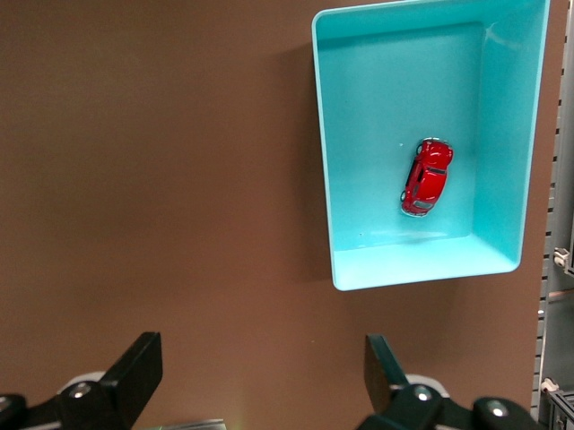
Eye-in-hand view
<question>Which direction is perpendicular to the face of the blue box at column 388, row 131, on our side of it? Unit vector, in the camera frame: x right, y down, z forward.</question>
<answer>[0.02, 0.31, -0.95]</answer>
